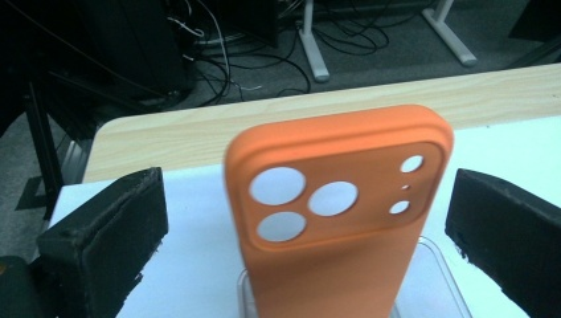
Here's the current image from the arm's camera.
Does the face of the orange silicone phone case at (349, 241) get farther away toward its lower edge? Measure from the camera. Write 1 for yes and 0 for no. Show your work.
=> Normal (right, down, forward): [0.16, 0.60, -0.78]
Result: 1
